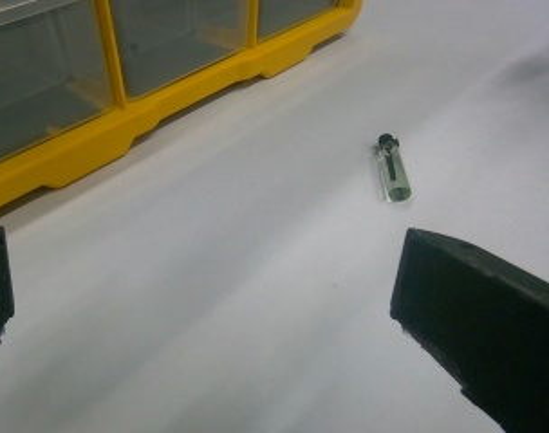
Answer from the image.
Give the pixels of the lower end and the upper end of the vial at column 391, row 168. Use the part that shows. column 399, row 201 and column 384, row 134
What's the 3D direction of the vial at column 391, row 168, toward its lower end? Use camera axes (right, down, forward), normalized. (-0.07, 0.68, -0.73)
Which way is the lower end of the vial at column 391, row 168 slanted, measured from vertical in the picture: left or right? Right
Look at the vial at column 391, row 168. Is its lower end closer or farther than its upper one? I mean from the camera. Closer
